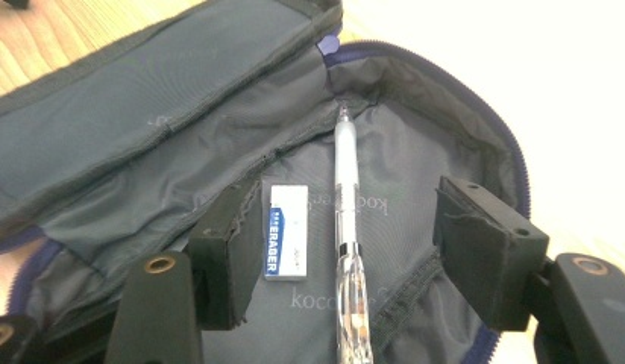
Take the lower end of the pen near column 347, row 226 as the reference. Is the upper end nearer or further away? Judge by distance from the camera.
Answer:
further away
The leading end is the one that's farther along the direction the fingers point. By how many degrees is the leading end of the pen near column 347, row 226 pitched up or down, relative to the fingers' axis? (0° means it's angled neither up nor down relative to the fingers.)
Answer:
up by 40°
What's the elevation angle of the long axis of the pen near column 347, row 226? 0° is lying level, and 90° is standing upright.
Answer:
5°
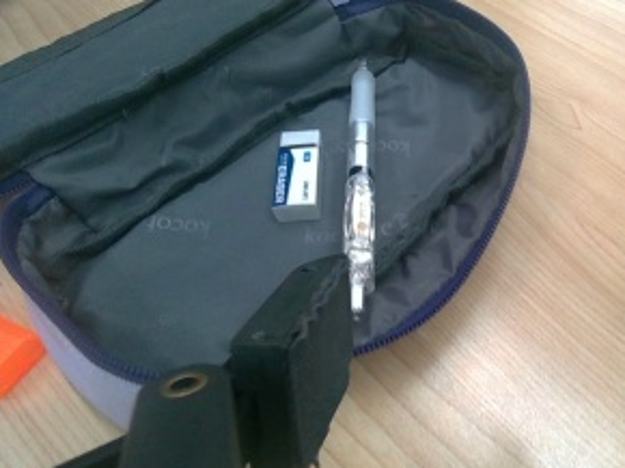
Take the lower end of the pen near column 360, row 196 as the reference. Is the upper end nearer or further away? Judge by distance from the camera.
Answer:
further away
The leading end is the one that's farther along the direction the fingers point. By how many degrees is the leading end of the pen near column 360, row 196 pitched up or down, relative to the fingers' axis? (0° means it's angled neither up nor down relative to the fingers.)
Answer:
up by 42°
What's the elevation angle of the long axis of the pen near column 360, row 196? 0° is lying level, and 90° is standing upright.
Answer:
0°
